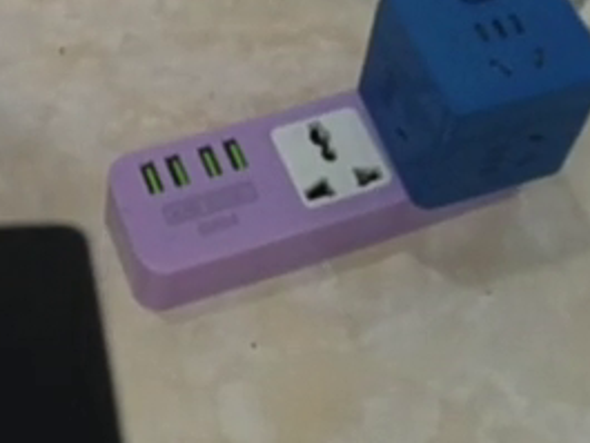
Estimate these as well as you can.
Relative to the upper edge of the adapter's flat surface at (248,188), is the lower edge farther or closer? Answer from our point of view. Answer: closer
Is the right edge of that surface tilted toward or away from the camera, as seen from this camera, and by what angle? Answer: 7° away from the camera
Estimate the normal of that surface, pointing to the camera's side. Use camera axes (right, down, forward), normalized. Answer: x=0.14, y=-0.48, z=-0.86
